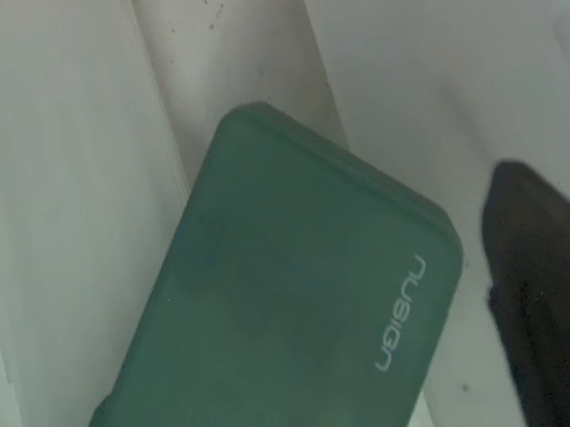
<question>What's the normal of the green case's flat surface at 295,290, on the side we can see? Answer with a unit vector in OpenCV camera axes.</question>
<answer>[-0.17, 0.25, -0.95]</answer>
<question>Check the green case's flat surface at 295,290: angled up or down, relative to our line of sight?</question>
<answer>down</answer>
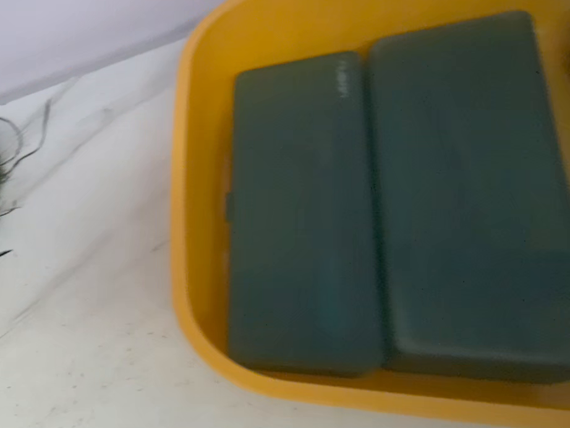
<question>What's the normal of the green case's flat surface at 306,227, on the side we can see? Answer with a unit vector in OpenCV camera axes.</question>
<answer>[0.12, -0.51, -0.85]</answer>
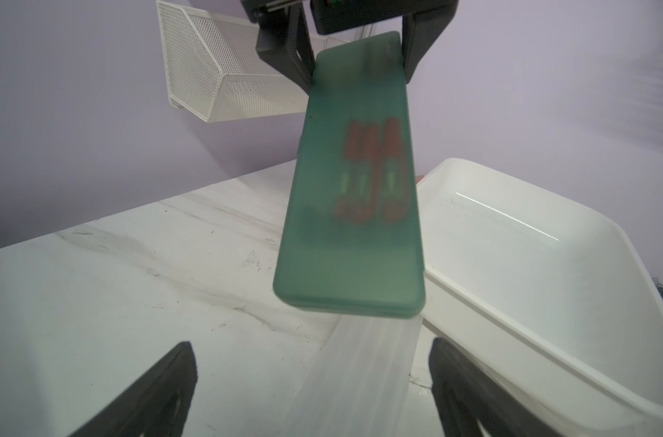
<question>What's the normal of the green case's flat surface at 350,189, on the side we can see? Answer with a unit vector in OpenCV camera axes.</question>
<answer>[-0.17, -0.47, -0.86]</answer>
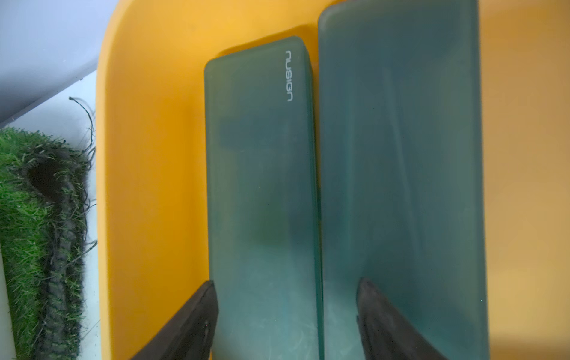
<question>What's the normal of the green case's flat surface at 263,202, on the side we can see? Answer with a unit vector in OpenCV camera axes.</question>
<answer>[-0.26, -0.05, -0.97]</answer>
